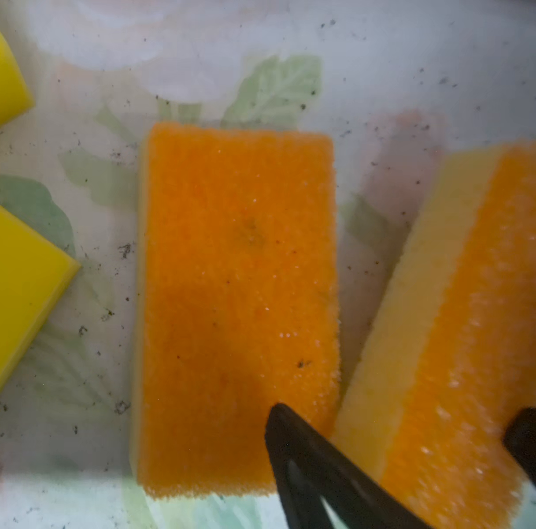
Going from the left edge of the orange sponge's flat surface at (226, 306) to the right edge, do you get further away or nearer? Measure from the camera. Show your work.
Normal (right, down, forward): (0.48, -0.05, -0.88)
Result: further away
